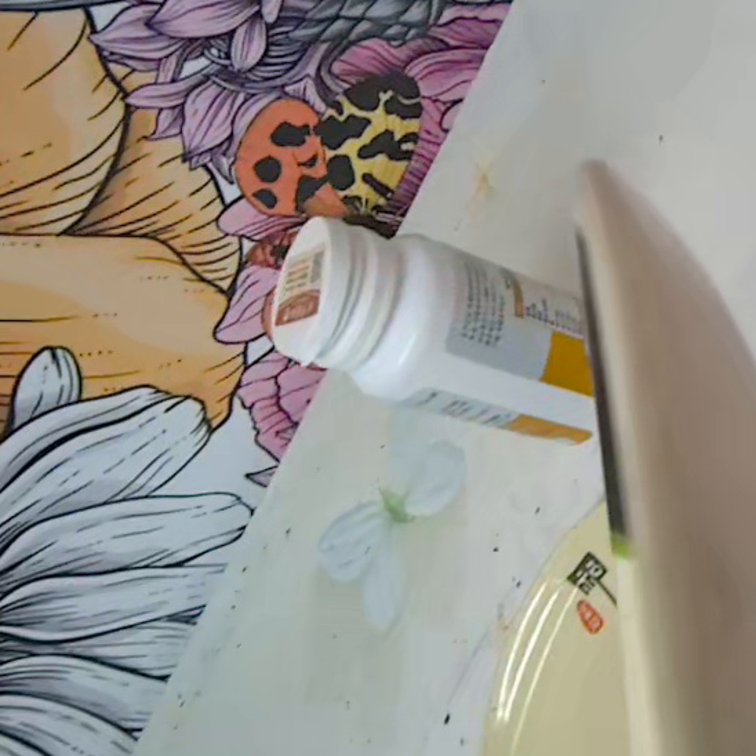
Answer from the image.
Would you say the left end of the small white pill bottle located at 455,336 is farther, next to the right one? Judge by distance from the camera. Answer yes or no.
No.
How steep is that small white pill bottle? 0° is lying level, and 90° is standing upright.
82 degrees.
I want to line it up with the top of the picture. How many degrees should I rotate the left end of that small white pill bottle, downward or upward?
Turn it 19 degrees down.
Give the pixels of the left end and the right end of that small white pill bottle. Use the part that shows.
278,275 and 609,389
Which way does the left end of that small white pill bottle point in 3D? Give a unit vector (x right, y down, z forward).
(-0.91, -0.28, -0.31)
